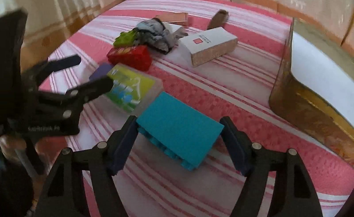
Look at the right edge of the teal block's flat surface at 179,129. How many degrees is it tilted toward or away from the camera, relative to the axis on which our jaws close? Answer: 4 deg toward
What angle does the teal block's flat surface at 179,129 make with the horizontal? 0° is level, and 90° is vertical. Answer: 4 deg
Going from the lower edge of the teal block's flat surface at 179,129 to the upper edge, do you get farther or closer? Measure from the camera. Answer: Farther
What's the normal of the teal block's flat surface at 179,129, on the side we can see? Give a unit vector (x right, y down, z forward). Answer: [-0.08, -0.48, -0.88]
